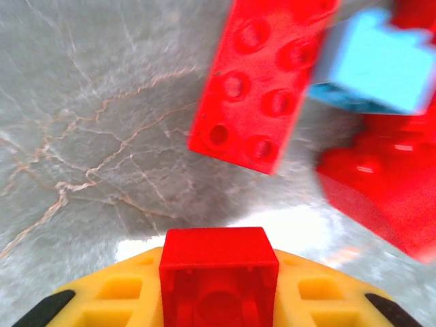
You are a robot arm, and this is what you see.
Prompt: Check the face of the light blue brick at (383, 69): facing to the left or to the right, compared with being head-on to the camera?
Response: right

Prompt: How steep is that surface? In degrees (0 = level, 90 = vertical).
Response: 0 degrees

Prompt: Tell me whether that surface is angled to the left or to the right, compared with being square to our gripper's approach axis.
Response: right

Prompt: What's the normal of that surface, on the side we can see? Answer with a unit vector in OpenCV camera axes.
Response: x=0.15, y=0.22, z=-0.96

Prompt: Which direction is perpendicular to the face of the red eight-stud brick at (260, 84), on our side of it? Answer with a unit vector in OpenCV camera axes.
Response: x=0.13, y=0.25, z=-0.96

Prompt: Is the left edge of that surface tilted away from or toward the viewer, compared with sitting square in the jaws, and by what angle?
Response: toward by 8 degrees

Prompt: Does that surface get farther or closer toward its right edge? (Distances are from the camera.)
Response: farther

